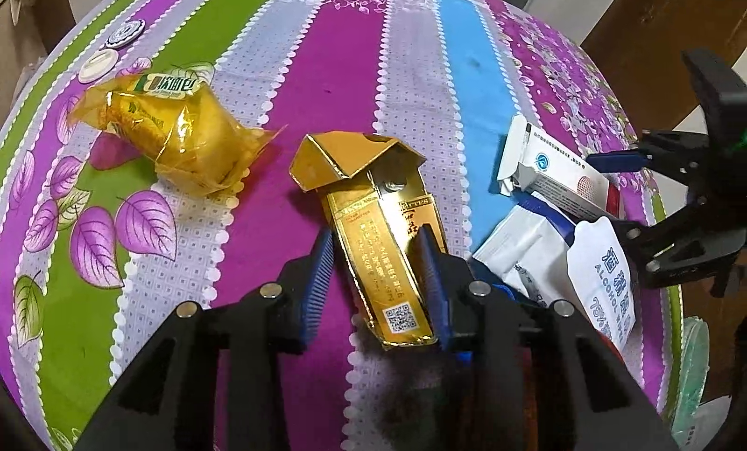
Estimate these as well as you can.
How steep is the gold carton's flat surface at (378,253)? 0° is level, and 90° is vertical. 23°
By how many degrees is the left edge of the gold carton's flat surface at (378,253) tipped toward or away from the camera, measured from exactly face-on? Away from the camera by 5°
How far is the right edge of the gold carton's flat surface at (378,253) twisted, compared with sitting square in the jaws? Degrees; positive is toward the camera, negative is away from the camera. 6
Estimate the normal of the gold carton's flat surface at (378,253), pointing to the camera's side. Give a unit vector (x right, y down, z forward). (-0.10, -0.14, -0.99)
